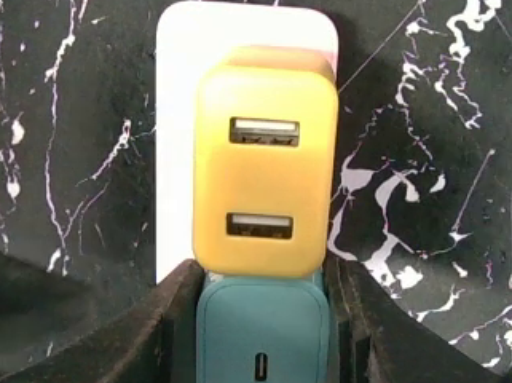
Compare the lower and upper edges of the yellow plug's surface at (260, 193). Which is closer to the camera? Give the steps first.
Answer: Normal (right, down, forward): (-0.10, 0.21, -0.97)
Result: upper
